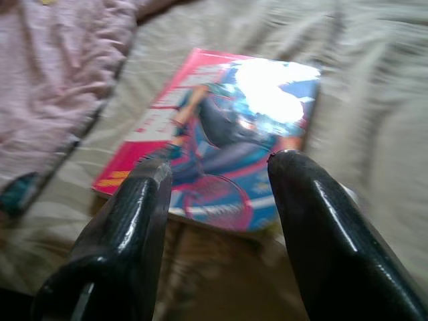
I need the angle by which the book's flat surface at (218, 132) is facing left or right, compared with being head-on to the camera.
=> left by 9°
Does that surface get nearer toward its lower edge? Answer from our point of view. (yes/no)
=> yes
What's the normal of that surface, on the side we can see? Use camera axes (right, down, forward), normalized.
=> (-0.12, -0.61, -0.78)
